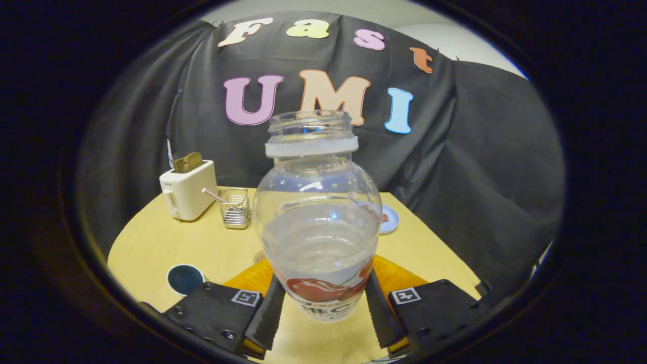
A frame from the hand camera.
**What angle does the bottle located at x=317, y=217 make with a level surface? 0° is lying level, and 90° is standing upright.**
65 degrees

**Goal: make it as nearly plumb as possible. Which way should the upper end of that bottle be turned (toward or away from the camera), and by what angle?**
turn it toward the camera by 21 degrees

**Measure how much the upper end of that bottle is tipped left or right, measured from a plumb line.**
left by 15 degrees

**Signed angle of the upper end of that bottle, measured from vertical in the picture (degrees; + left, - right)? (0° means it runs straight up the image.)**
7

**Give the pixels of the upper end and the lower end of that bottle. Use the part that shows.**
x=306, y=110 and x=333, y=321

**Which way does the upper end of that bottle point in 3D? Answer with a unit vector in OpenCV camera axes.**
[-0.10, -1.00, -0.01]

